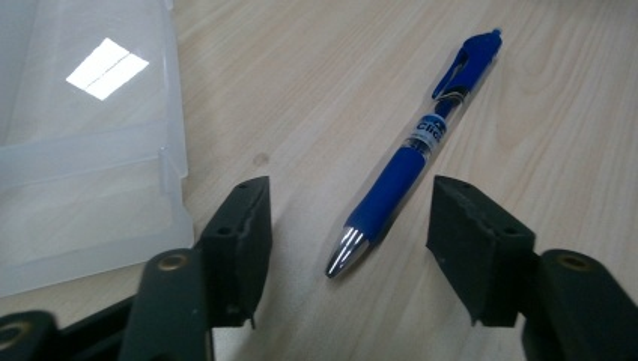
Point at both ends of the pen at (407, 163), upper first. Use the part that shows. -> (495, 28) and (331, 278)
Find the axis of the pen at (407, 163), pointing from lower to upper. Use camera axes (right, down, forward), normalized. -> [0.57, -0.71, 0.43]
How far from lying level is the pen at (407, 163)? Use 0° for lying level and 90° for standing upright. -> 0°
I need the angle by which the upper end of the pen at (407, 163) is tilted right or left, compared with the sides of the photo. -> 33° right
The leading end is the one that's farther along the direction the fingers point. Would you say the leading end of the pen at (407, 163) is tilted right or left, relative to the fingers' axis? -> right
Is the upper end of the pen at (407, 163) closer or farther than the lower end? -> farther
